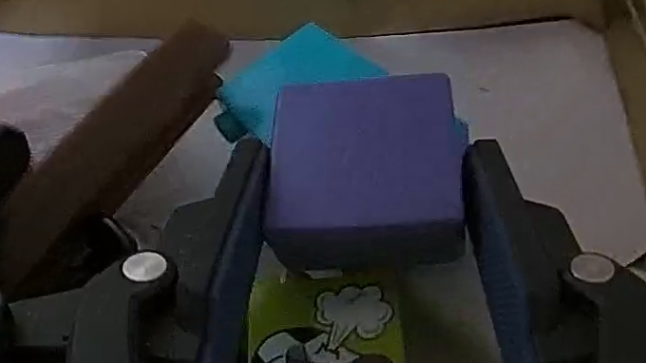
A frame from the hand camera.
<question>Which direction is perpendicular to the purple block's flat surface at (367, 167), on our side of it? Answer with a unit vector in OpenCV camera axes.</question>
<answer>[-0.18, -0.42, -0.89]</answer>
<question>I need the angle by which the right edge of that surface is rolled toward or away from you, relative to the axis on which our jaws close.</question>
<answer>8° toward</answer>
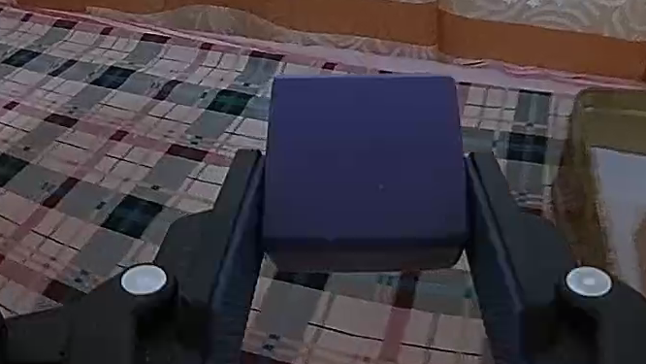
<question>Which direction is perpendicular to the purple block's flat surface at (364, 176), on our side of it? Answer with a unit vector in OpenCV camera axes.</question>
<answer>[-0.08, -0.39, -0.92]</answer>
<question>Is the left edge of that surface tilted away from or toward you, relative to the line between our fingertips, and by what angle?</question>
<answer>2° away</answer>
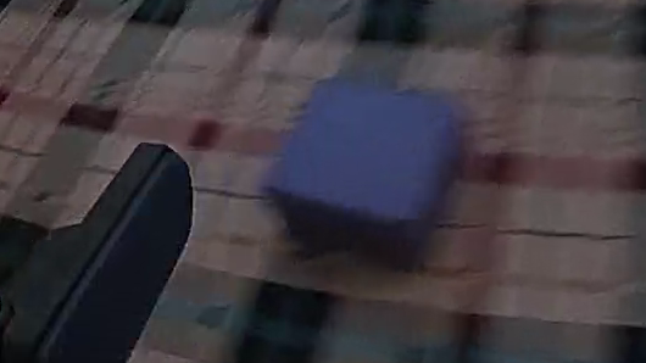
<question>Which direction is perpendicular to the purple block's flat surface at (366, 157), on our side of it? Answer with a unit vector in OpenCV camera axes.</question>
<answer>[-0.22, -0.58, -0.79]</answer>
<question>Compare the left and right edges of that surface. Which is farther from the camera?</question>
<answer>Left</answer>
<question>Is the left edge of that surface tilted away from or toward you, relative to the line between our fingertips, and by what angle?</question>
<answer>6° away</answer>
